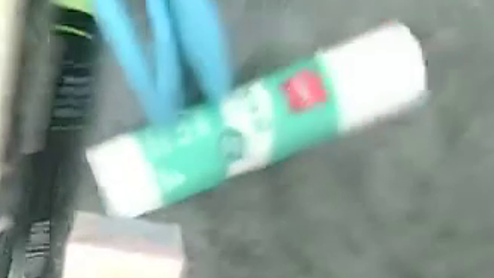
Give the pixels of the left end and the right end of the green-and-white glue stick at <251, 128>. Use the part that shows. <100, 194> and <422, 53>
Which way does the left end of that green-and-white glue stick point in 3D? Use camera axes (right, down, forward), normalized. x=-0.90, y=0.37, z=-0.24
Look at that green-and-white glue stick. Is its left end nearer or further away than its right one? nearer
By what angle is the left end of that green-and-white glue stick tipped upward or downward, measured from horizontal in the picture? down by 24 deg
